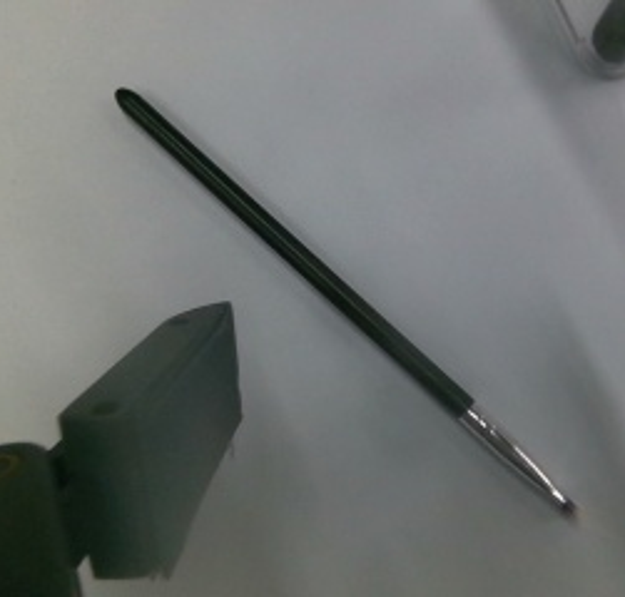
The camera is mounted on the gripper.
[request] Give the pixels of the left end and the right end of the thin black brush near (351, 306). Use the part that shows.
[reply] (118, 90) and (573, 511)
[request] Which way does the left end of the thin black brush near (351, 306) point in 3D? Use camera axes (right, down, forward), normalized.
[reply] [-0.72, -0.68, 0.14]
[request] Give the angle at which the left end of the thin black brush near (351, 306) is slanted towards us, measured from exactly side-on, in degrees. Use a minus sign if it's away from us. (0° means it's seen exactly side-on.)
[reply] -6
